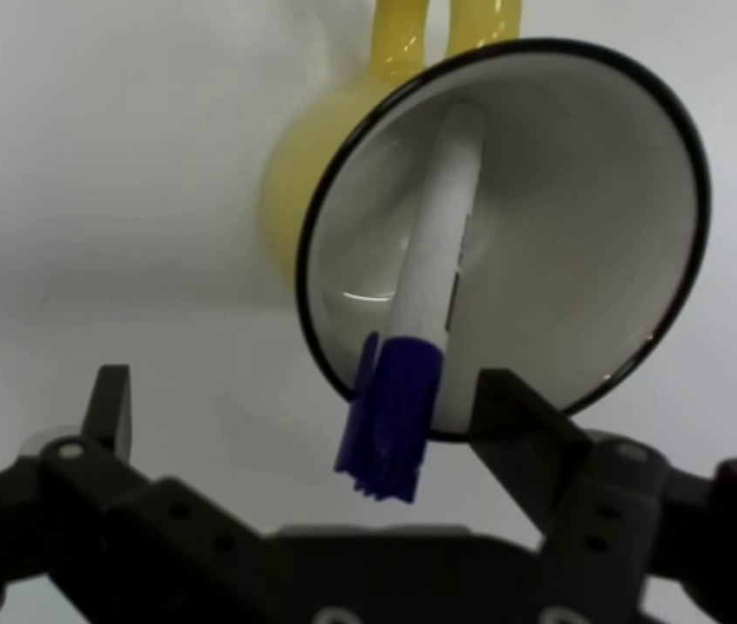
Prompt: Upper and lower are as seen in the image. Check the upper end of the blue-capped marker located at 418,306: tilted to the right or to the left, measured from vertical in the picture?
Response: right

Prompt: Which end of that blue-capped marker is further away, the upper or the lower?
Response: upper

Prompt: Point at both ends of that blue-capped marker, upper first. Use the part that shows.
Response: 471,104 and 368,495

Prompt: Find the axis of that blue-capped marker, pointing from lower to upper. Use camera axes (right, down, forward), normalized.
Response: (0.24, -0.81, 0.54)

